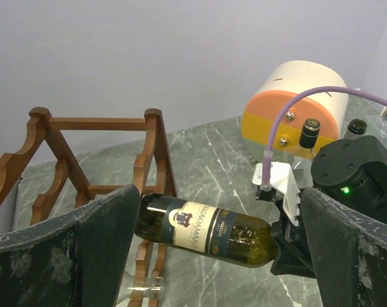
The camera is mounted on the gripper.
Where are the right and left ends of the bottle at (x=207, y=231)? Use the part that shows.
(x=277, y=250) and (x=137, y=211)
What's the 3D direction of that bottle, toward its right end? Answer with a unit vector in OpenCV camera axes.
x=0.94, y=0.22, z=-0.27
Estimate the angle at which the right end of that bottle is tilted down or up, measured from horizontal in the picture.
down by 15 degrees
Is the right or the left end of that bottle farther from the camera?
the left end
